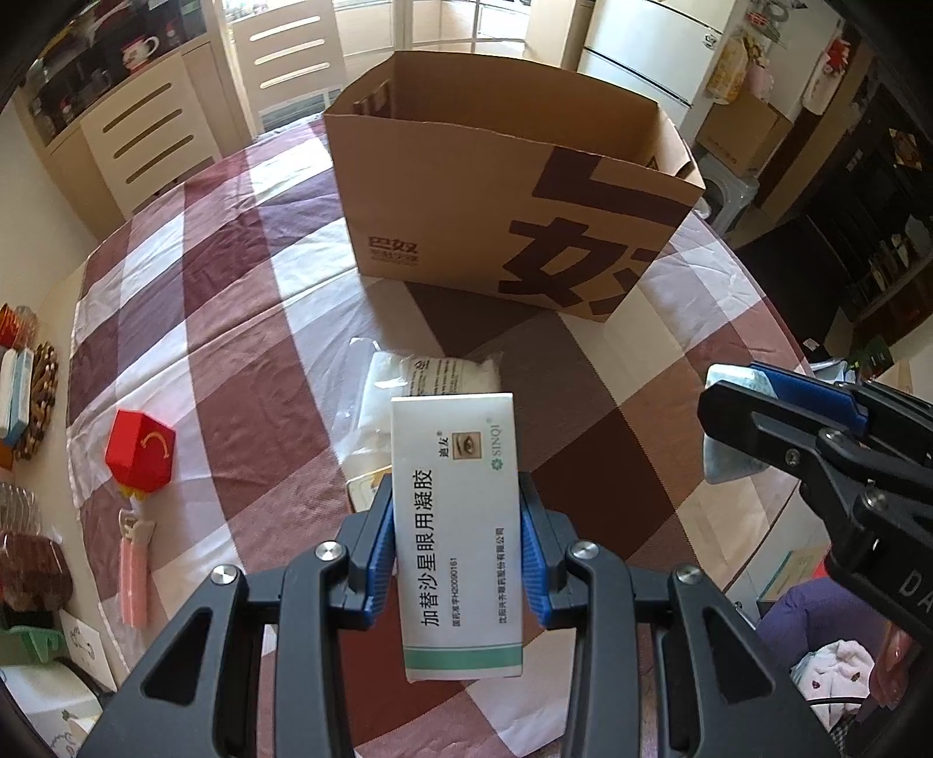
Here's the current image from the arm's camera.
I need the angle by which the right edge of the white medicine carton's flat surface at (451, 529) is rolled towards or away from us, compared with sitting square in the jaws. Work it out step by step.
Normal (right, down, forward): (0.02, -0.26, -0.97)
Line between the fingertips: (1.00, 0.01, 0.04)
Result: Towards us by 1°
